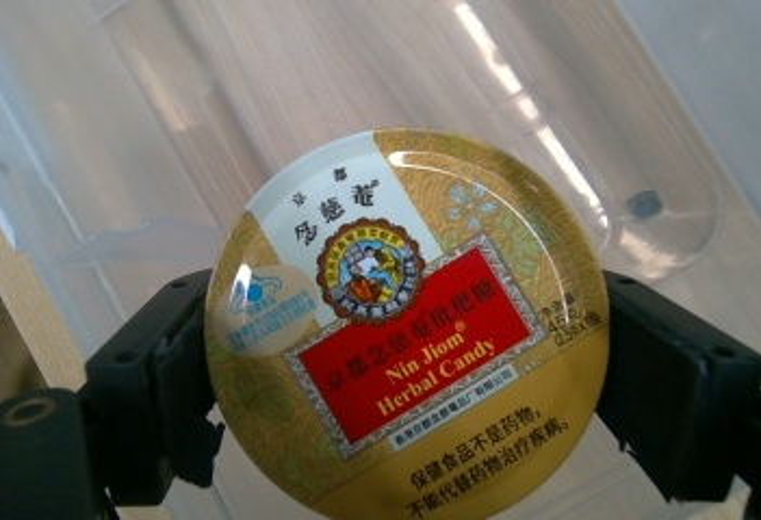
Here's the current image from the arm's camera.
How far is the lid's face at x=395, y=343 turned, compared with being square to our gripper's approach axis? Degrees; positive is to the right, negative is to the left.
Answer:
-1
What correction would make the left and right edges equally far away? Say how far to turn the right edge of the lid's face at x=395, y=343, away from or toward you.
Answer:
Turn it toward me by 4°
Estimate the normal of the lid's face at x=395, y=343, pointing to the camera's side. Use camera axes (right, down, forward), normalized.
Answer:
(0.04, -0.01, -1.00)
